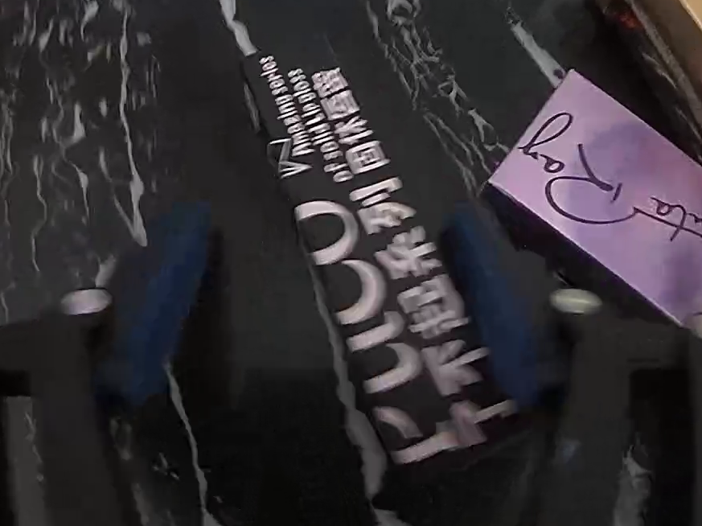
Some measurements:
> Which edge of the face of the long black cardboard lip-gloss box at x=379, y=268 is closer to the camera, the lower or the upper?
Lower
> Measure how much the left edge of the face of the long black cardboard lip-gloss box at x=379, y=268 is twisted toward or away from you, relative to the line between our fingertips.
1° away
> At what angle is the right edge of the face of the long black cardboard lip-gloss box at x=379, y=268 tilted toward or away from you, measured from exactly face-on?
6° away
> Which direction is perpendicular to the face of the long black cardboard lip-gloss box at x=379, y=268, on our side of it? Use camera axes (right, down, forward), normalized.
(0.04, -0.28, -0.96)
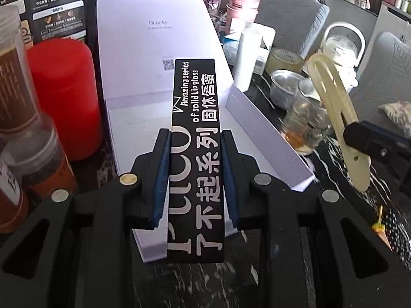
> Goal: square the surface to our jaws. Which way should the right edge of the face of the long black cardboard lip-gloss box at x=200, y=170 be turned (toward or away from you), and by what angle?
Turn it 1° away from me
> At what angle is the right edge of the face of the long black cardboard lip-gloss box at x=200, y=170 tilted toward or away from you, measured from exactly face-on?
2° away
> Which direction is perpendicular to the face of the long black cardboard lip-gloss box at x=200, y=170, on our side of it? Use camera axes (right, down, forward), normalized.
(0.05, -0.38, -0.93)
